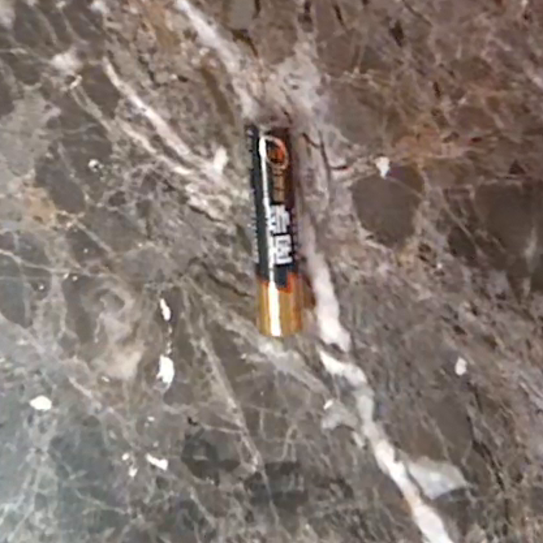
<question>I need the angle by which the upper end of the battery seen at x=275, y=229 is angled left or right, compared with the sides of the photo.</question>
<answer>3° left</answer>
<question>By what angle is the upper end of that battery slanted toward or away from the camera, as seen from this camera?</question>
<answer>7° toward</answer>
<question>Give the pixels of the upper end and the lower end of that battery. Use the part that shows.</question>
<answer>x=269, y=125 and x=280, y=336</answer>
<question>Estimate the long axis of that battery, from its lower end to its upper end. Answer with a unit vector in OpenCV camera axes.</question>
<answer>(-0.05, -0.99, -0.17)</answer>
